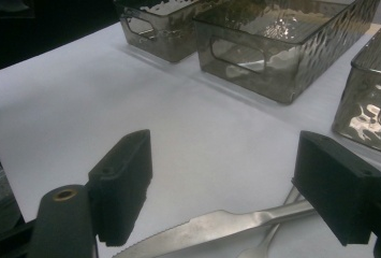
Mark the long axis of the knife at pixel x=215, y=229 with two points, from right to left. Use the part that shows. x=312, y=205 and x=114, y=252
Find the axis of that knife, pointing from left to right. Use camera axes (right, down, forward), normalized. (0.98, -0.16, 0.11)
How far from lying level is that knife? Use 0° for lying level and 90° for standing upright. 7°
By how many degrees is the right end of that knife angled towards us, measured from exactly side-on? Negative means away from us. -9
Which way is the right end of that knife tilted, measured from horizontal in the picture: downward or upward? upward
